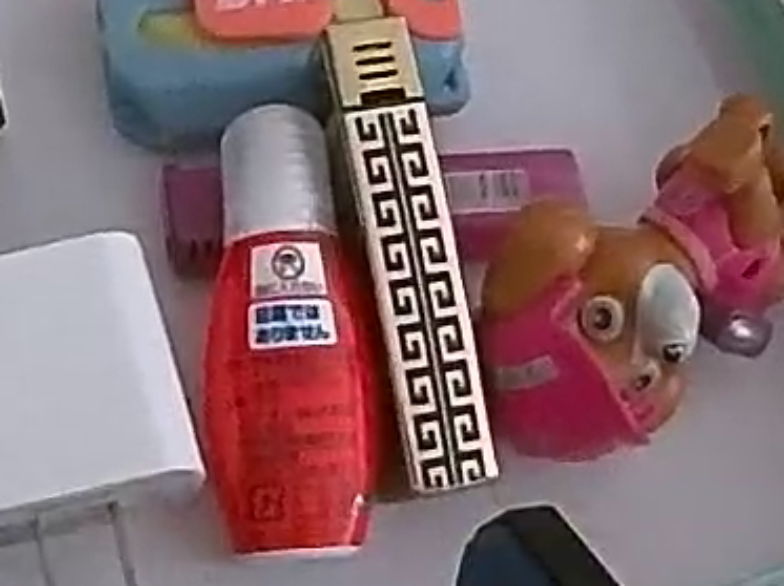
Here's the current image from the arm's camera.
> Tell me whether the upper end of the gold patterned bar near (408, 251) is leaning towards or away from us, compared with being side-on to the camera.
away
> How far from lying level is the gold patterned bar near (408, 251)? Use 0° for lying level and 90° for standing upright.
14°
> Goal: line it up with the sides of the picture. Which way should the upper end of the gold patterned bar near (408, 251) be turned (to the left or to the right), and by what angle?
turn it right by 13°
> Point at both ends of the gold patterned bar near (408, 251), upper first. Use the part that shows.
(348, 10) and (457, 494)
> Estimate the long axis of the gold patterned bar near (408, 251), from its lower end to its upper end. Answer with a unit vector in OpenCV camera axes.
(-0.22, -0.97, 0.13)
